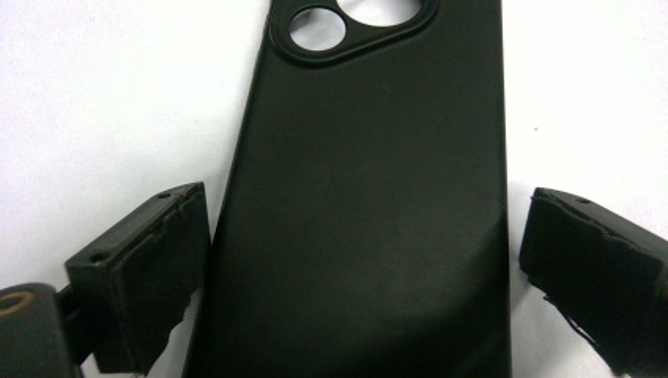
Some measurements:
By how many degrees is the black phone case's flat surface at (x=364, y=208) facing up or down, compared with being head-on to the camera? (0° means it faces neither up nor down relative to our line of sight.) 11 deg up
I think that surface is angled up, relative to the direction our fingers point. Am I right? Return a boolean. true
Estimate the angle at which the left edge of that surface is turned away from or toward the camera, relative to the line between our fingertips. 3 deg away
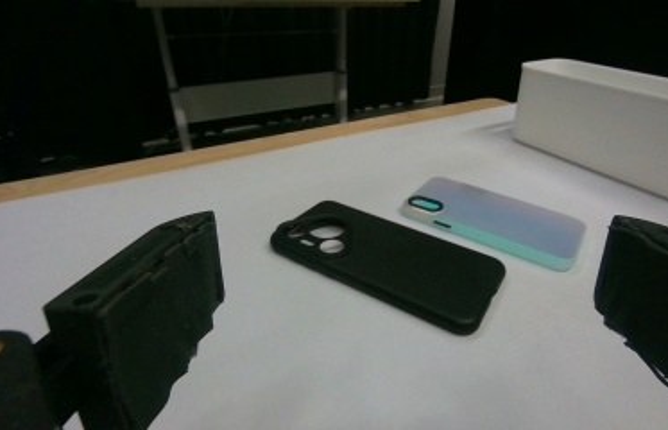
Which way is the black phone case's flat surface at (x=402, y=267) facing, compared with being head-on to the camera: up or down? up
